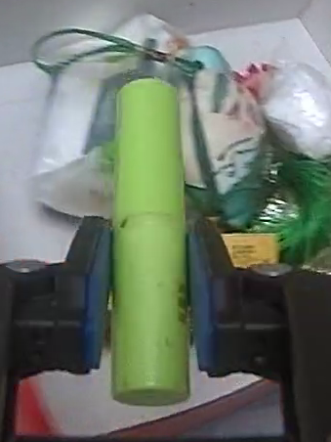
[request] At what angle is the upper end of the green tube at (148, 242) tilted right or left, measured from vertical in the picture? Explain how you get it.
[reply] Ends: upper (149, 78); lower (148, 405)
Result: 0°.
